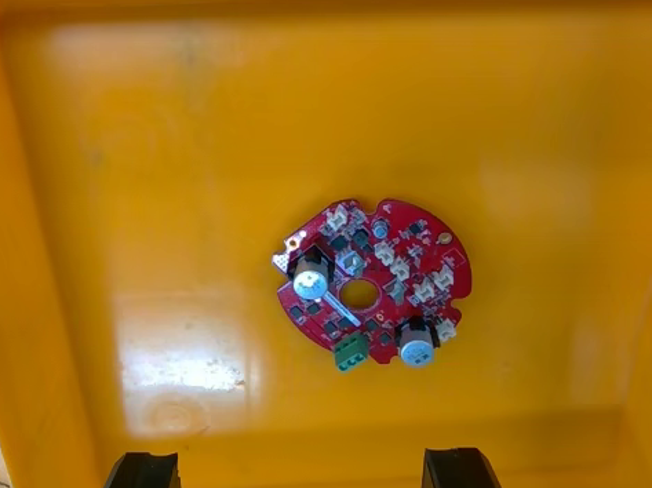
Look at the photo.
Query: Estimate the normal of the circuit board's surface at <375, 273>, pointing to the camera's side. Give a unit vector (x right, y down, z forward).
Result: [-0.04, 0.50, -0.86]
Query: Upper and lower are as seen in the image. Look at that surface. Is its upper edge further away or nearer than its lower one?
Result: Nearer
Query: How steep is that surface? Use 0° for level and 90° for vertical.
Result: 8°
